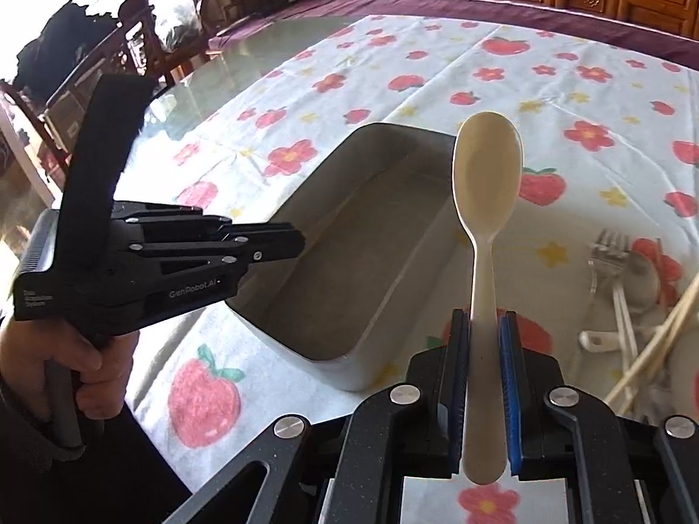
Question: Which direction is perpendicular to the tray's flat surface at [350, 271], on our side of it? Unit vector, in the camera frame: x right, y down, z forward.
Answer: (-0.27, -0.57, -0.77)

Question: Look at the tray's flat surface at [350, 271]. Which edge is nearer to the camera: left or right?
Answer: right

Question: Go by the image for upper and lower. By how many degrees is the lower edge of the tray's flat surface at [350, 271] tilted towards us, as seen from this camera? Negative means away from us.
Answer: 35

